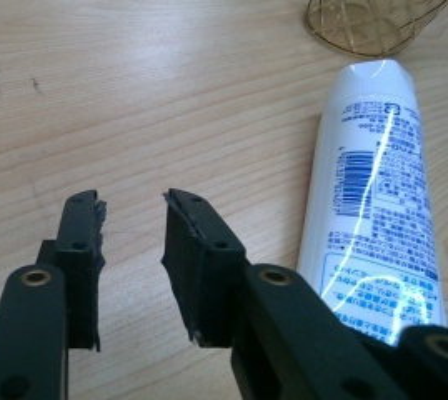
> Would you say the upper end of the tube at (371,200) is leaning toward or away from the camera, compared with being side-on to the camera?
Away.
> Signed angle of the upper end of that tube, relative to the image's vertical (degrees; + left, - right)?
0
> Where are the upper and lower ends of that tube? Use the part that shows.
(371,61) and (371,340)
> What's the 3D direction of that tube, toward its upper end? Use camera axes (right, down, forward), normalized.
(0.14, -0.89, 0.44)
